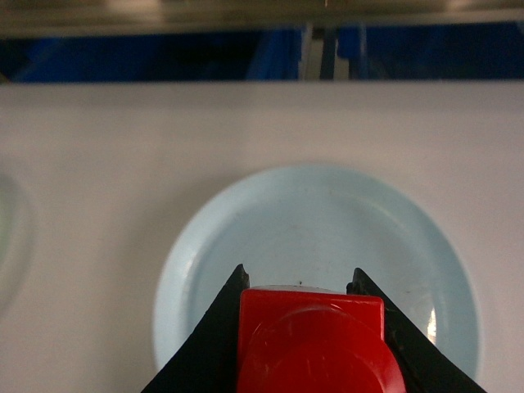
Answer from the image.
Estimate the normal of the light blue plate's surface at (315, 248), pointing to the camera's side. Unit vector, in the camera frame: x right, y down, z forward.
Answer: [-0.13, -0.42, -0.90]
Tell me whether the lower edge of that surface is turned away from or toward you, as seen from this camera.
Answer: toward me
